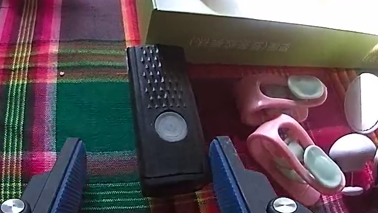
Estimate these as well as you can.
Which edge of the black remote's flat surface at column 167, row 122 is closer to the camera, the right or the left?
left
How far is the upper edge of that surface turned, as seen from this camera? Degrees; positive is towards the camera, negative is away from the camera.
-28
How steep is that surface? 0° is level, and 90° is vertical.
3 degrees
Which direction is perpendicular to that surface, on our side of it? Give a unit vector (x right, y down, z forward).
[0.20, -0.51, -0.84]
